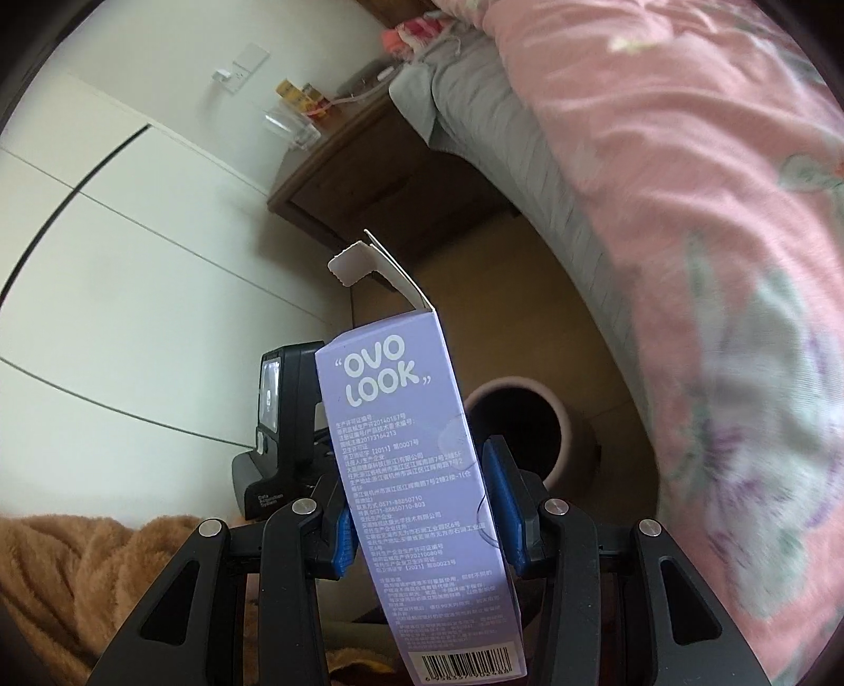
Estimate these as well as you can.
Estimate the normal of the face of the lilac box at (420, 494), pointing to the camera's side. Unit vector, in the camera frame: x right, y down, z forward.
x=-0.18, y=-0.18, z=-0.97

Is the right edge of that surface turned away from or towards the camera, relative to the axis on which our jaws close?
Towards.

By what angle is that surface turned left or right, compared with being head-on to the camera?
Left by 11°.

